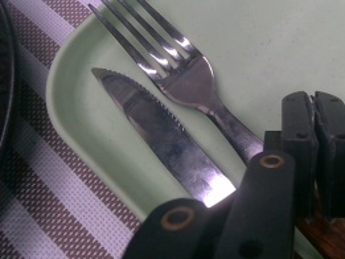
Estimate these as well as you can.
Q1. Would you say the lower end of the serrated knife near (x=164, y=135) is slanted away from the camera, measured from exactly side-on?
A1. no

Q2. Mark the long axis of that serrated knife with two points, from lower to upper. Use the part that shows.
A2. (x=221, y=202) and (x=103, y=62)

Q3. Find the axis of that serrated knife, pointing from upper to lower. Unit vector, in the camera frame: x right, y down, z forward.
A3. (0.58, 0.70, -0.41)

